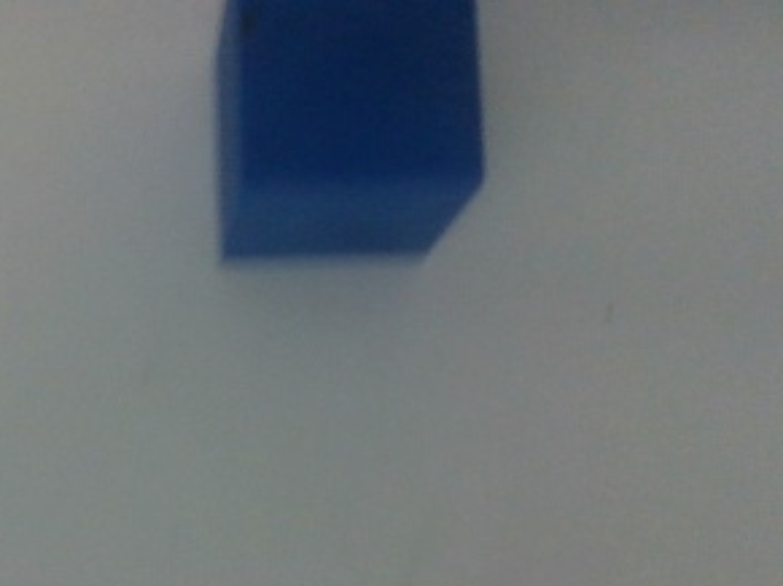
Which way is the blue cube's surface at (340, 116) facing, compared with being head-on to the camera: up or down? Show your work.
Normal (right, down, forward): x=0.15, y=-0.31, z=-0.94
Result: up
